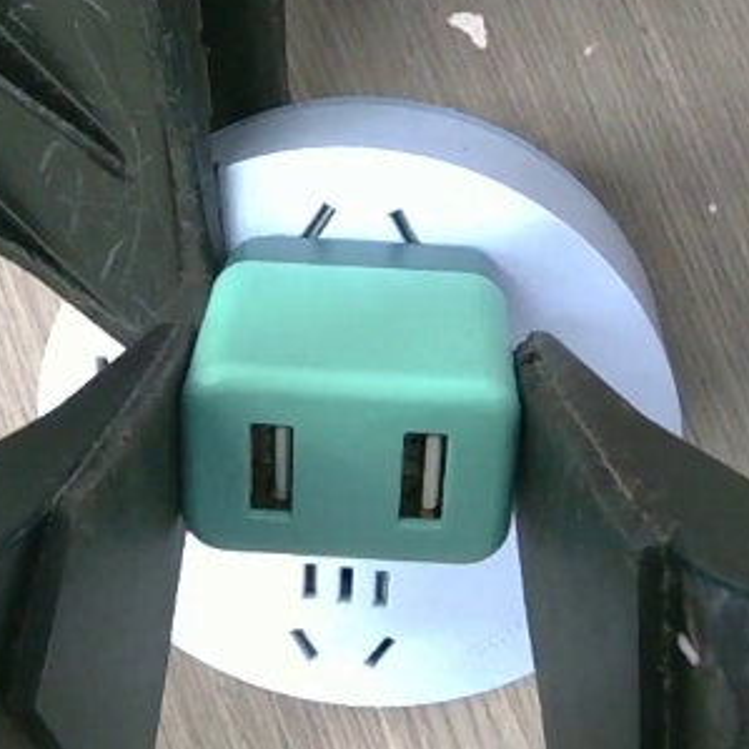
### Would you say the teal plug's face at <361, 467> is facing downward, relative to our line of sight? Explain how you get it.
Normal (right, down, forward): [-0.03, 0.43, -0.90]
Result: Yes.

